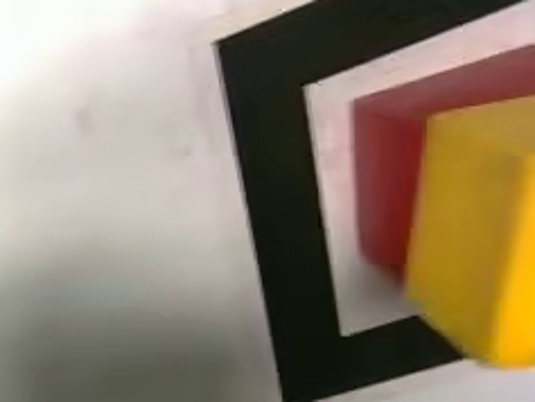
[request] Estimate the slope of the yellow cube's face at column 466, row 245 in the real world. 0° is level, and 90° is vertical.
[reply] 85°
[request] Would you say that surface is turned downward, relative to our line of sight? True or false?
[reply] true
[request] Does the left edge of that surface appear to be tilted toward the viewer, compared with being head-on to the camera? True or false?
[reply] false
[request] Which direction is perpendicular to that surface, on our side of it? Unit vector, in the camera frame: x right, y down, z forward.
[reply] [-0.98, 0.11, -0.19]
